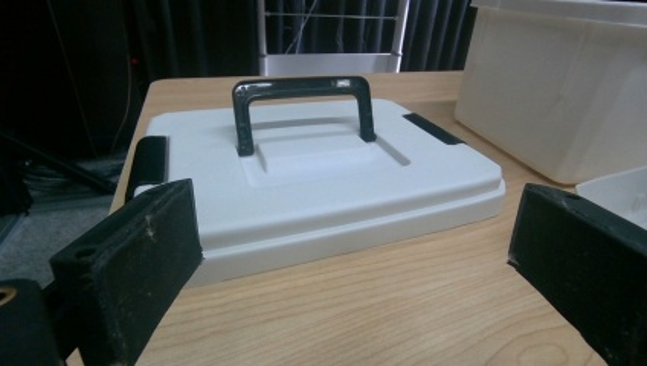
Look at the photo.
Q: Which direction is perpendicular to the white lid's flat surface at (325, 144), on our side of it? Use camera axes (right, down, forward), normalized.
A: [0.04, -0.85, -0.53]
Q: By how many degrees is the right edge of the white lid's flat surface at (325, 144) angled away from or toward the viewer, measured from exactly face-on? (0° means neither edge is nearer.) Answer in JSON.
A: {"direction": "away", "degrees": 6}
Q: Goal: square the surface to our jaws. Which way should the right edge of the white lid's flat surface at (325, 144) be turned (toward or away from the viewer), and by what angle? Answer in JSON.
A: {"turn": "toward", "degrees": 2}
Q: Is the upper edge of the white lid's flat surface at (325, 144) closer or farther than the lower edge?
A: Farther.
